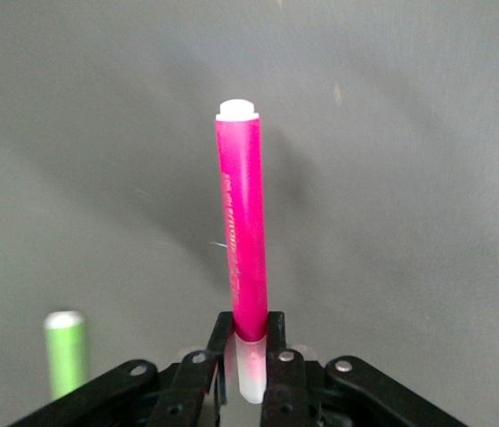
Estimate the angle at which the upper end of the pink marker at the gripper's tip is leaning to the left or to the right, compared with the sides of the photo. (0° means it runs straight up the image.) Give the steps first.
Ends: upper [238, 99]; lower [254, 402]
Result: To the left by 3 deg
